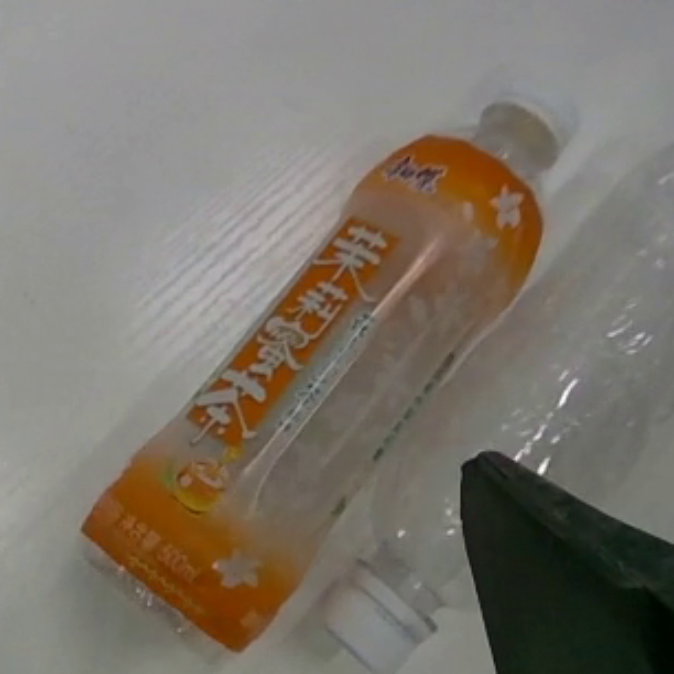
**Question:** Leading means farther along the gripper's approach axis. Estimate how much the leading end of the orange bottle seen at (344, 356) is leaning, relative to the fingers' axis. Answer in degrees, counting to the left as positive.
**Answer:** -40

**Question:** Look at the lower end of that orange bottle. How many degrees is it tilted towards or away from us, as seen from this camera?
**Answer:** 18 deg towards.

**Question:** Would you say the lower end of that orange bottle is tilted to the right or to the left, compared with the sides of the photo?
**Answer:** Left.

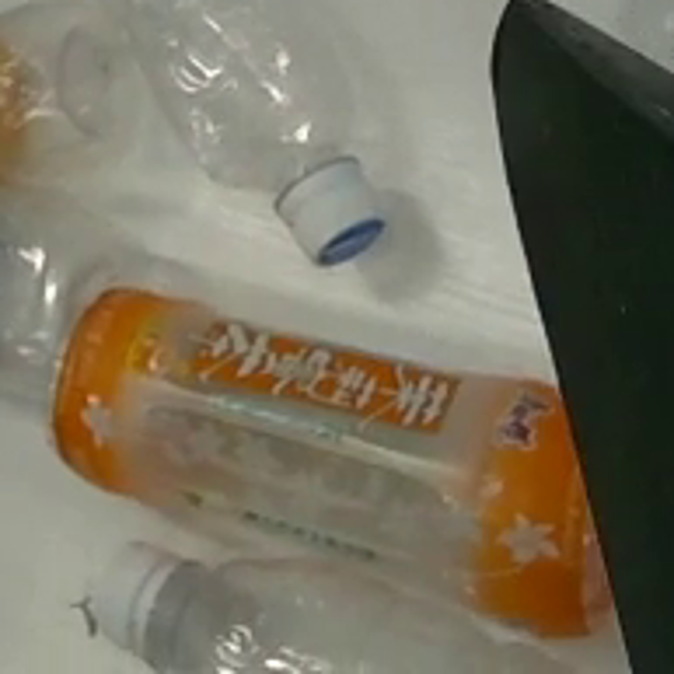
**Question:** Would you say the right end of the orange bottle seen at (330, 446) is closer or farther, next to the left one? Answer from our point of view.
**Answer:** Closer.

